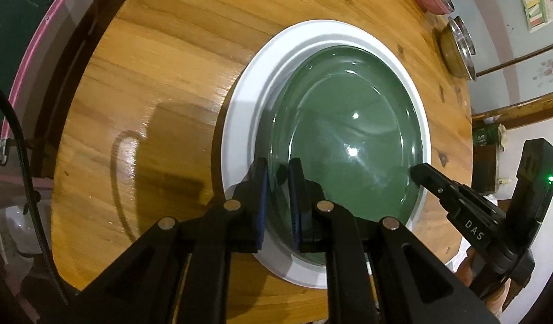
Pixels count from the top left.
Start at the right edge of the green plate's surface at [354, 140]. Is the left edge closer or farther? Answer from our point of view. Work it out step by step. Normal (right, down, forward): (0.37, 0.08, -0.93)
Result: closer
